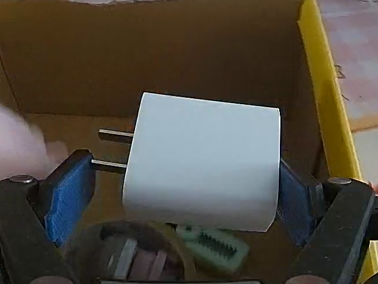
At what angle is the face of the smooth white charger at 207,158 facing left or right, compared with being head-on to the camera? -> 7° right.
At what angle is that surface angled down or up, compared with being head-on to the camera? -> 26° up.
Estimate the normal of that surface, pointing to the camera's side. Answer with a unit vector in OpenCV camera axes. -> x=0.07, y=-0.48, z=-0.88
